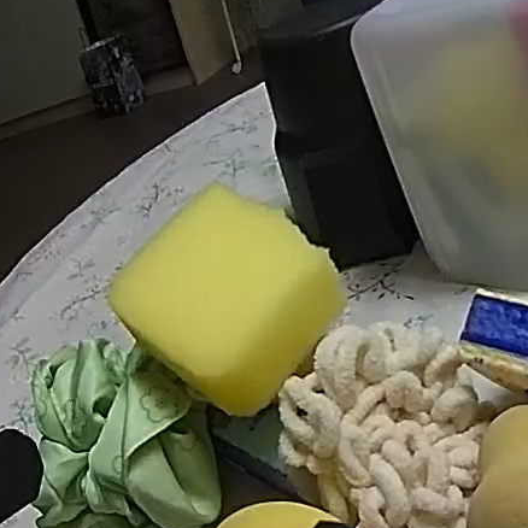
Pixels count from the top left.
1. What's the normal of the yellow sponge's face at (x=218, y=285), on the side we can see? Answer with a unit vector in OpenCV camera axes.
x=-0.32, y=-0.62, z=-0.71
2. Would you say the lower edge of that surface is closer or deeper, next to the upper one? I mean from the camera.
closer
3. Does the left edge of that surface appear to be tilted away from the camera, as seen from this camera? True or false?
true
